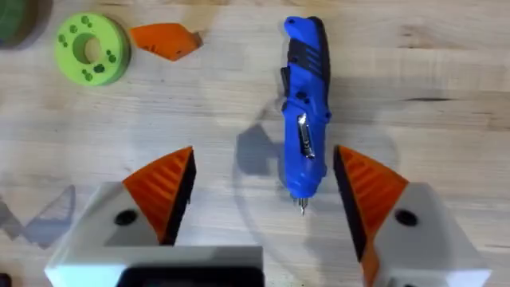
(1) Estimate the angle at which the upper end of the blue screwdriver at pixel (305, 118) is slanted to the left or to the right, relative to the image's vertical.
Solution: 3° right
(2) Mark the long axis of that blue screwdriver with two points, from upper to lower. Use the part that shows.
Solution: (311, 16) and (300, 214)
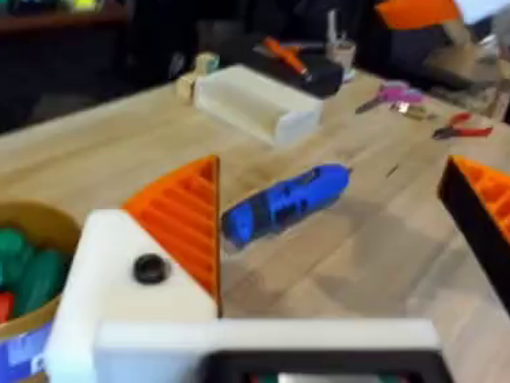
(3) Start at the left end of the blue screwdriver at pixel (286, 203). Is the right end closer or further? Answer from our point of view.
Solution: Further
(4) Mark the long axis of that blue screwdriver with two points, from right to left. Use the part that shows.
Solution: (350, 170) and (223, 235)
